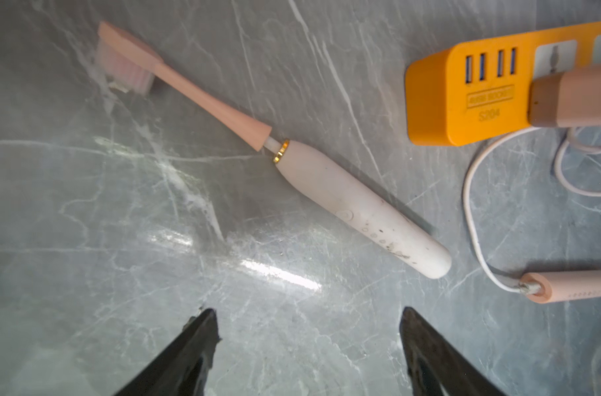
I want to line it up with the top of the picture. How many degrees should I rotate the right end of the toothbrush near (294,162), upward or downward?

turn it up by 34°

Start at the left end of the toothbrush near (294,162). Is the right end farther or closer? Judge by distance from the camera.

farther

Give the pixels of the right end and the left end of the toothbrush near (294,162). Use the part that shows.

(451,266) and (96,31)

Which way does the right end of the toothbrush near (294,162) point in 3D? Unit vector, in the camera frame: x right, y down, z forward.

x=0.84, y=0.49, z=0.25

